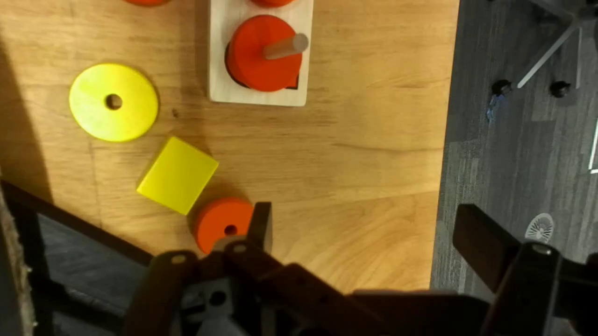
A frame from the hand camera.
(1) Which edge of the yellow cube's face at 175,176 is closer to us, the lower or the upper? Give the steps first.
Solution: Normal (right, down, forward): x=0.39, y=0.27, z=-0.88
Result: Upper
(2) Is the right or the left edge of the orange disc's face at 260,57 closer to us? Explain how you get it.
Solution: Normal (right, down, forward): x=0.41, y=0.25, z=-0.88
Result: Left
